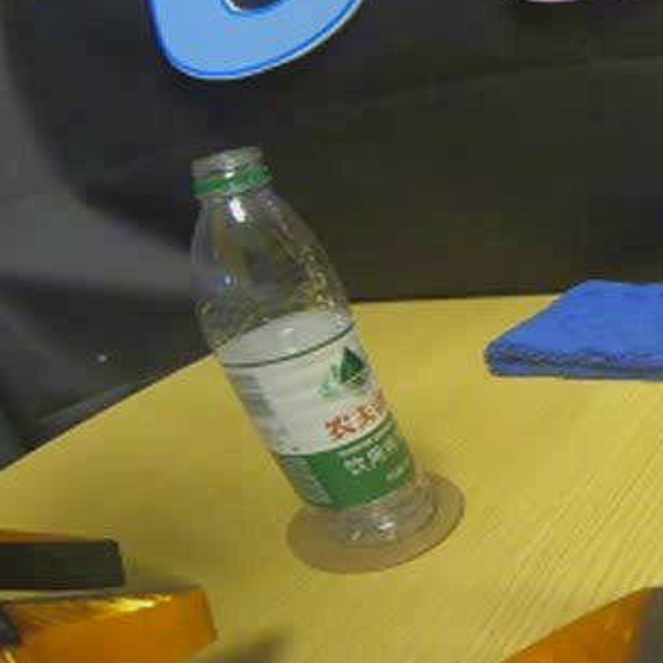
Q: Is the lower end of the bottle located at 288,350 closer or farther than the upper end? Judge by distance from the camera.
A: farther
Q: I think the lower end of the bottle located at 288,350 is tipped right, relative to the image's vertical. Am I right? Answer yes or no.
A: yes
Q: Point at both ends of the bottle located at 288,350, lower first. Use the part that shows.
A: 397,544 and 222,149
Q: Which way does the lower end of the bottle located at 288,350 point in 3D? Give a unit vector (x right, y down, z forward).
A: [0.38, 0.90, 0.24]
